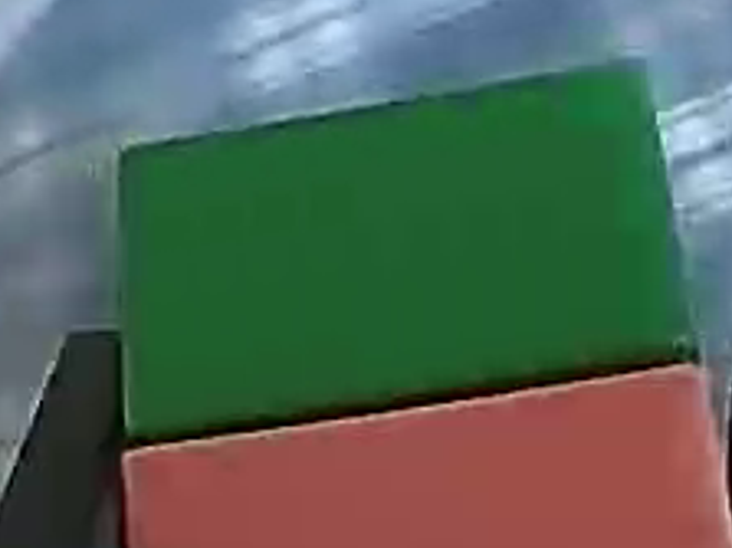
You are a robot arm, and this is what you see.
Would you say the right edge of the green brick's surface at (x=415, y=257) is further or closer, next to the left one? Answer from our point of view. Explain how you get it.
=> Normal (right, down, forward): [-0.16, -0.47, -0.87]
Result: Closer
